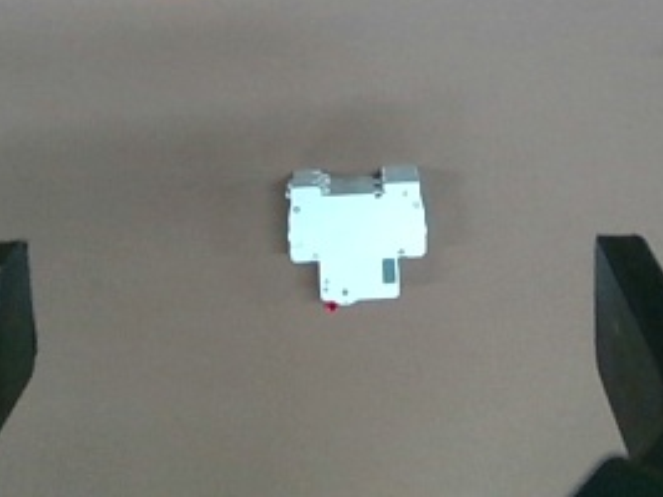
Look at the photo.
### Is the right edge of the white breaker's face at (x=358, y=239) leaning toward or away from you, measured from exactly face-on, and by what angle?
0 degrees

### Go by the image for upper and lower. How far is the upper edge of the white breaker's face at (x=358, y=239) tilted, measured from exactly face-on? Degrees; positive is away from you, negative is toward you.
-20

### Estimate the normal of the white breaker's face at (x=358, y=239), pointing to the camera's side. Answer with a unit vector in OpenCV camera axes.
x=-0.02, y=0.35, z=-0.93

